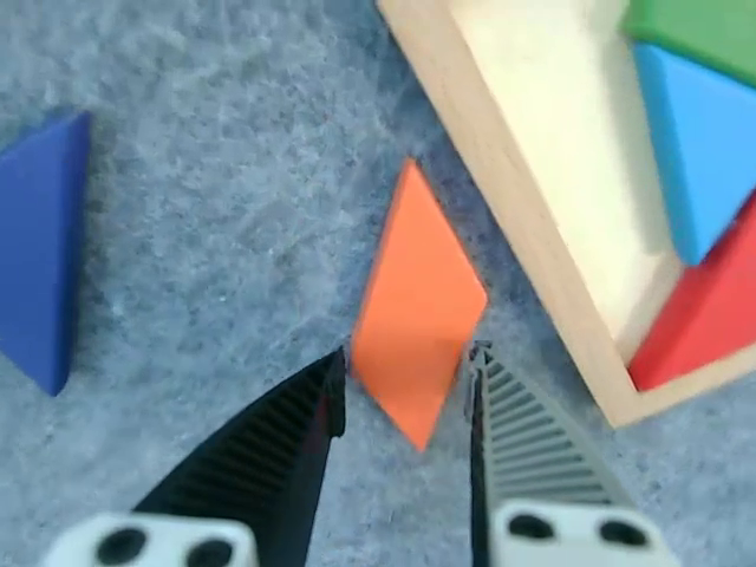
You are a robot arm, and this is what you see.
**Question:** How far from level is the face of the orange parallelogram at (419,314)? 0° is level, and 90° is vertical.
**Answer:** 0 degrees

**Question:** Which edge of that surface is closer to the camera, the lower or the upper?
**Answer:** Upper

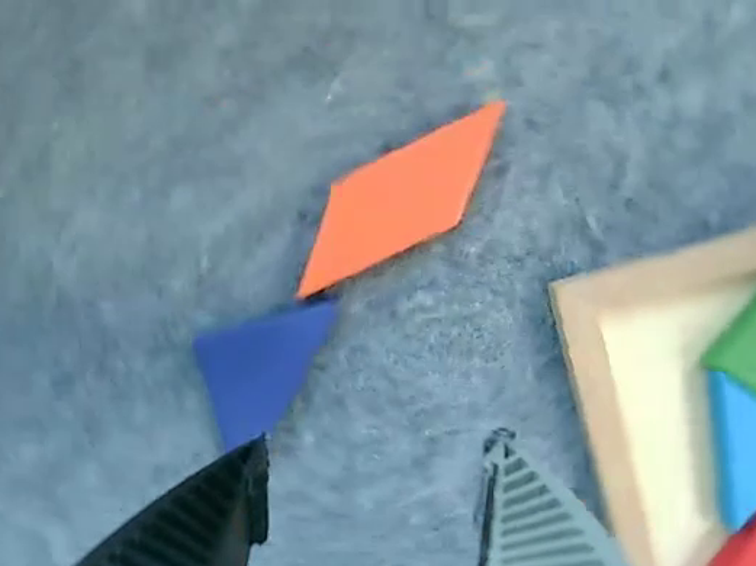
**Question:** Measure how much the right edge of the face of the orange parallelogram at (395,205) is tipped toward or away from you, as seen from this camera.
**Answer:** Toward by 1 degree

